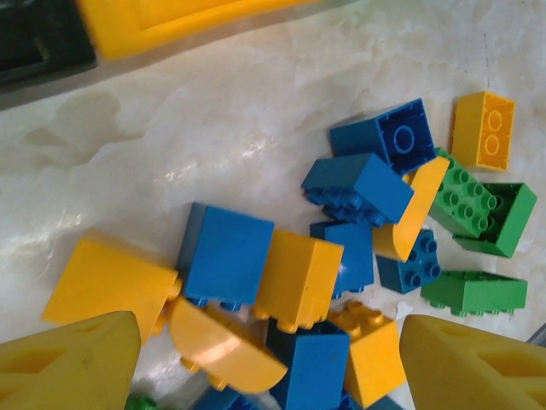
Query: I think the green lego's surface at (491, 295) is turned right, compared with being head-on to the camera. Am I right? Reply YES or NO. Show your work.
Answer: Normal (right, down, forward): (0.38, 0.07, -0.92)
Result: YES
